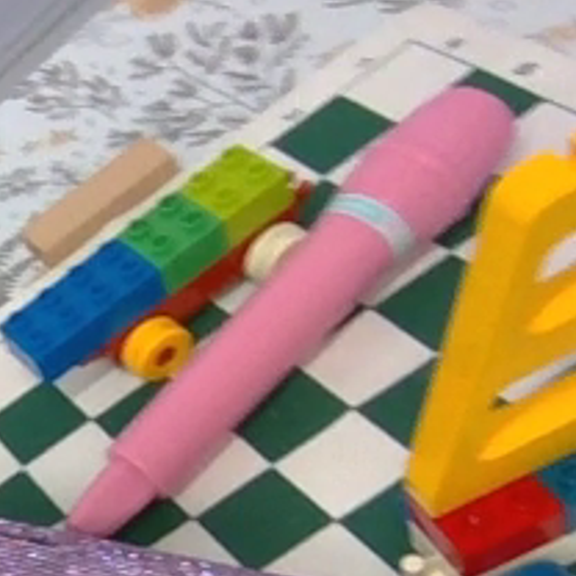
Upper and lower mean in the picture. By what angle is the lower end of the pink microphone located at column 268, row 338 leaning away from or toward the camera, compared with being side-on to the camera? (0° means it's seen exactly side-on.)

toward by 22 degrees

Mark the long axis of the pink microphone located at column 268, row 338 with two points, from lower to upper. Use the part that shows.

column 80, row 535 and column 497, row 100

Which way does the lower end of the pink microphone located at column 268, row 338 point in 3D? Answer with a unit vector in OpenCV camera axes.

[-0.60, 0.70, -0.39]

